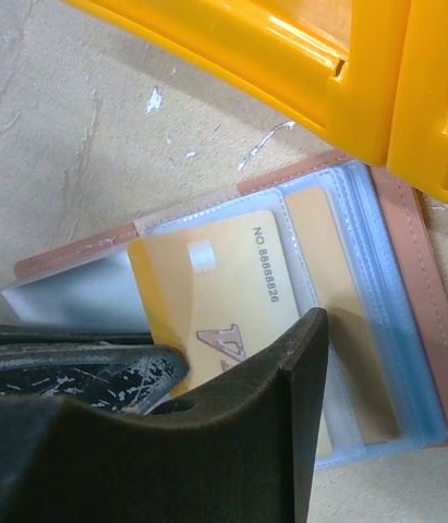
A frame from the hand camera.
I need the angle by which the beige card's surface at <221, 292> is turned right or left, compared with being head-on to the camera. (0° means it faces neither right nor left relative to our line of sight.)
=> Left by 30°.
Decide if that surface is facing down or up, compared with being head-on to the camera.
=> Down.
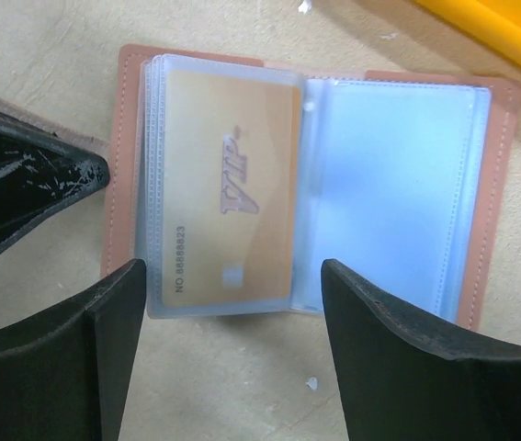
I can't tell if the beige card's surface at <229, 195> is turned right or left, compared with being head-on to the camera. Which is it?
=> Right.
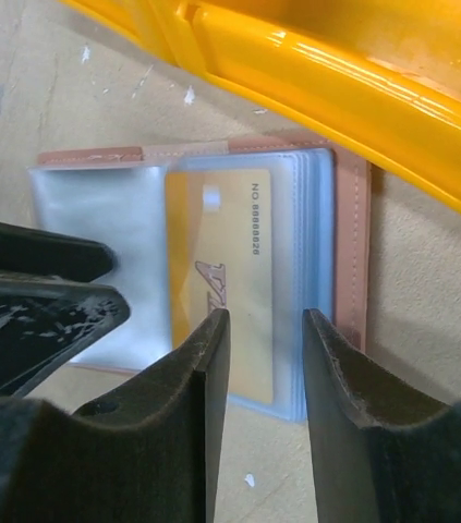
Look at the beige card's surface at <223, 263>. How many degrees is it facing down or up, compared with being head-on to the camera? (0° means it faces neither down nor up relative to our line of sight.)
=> Down by 10°.
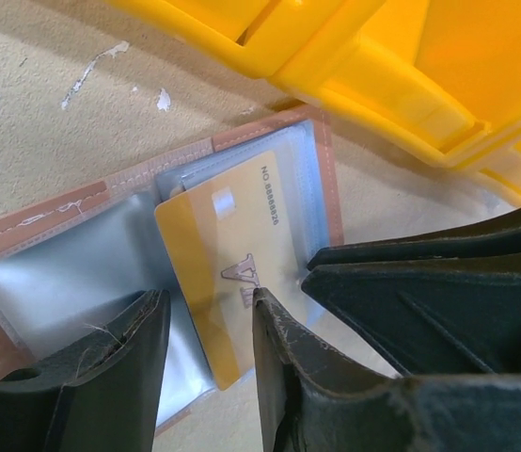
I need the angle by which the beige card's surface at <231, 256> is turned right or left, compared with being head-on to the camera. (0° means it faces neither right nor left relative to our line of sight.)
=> Right by 37°.
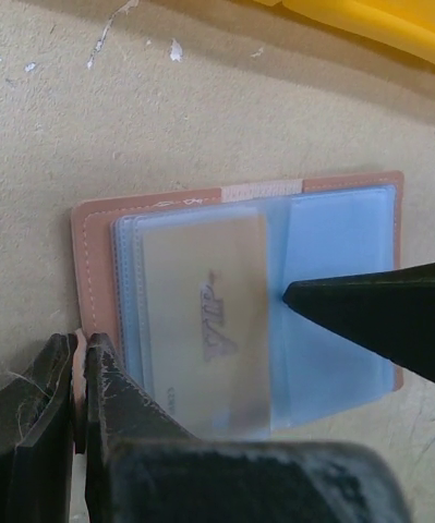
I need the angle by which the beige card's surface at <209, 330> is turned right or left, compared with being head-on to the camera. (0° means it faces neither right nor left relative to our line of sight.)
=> Right by 37°.
